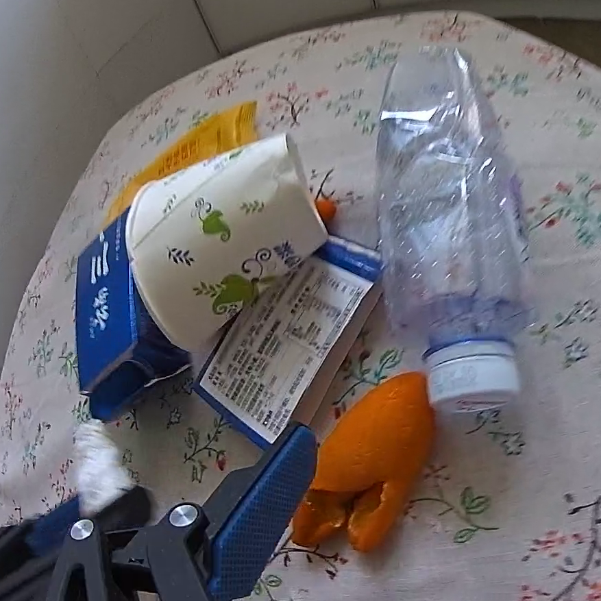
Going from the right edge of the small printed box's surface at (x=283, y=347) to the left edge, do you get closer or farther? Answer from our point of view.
Farther.

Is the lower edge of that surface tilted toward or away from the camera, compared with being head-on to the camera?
Toward the camera.

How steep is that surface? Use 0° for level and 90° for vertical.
3 deg.

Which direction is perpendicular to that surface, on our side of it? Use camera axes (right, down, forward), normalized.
(-0.41, -0.42, -0.81)

